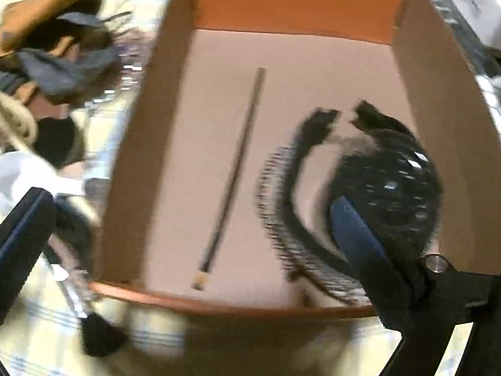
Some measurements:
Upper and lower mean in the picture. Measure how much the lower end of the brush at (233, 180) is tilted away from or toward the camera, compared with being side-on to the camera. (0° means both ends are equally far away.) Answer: 28° toward
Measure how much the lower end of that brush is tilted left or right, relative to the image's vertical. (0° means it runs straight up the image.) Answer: 16° left
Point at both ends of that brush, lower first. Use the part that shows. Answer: (199, 290) and (262, 67)
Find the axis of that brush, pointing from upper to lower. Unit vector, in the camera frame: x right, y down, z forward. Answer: (-0.22, 0.89, -0.41)
